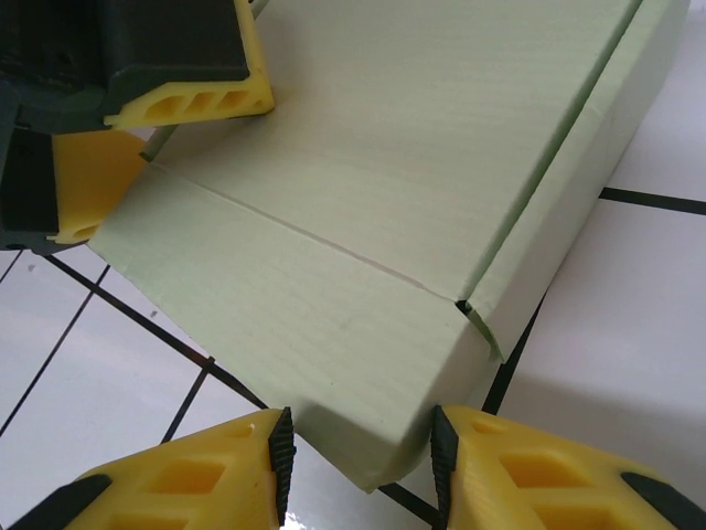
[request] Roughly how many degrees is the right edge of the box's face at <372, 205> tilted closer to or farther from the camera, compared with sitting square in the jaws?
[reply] closer to the camera by 26 degrees
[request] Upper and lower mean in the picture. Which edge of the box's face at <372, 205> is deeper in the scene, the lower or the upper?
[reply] the upper edge
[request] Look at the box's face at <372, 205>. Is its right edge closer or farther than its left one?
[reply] closer
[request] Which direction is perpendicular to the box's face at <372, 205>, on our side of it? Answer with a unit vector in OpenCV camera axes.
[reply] x=-0.46, y=-0.40, z=-0.79
